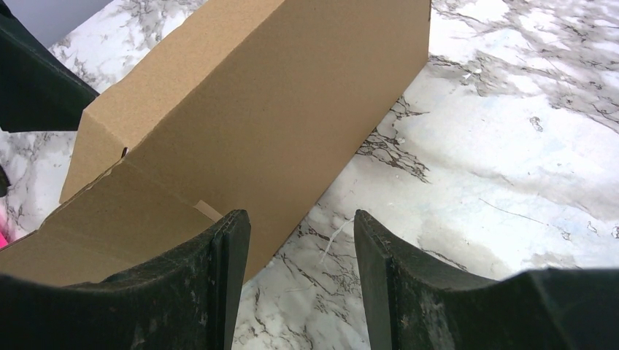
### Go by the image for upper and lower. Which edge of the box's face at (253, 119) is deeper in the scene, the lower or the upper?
the lower edge

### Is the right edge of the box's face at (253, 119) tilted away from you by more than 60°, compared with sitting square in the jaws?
no

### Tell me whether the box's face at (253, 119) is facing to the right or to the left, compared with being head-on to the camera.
to the right

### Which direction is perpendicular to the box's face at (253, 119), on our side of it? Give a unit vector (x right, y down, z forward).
[0.74, 0.46, -0.49]

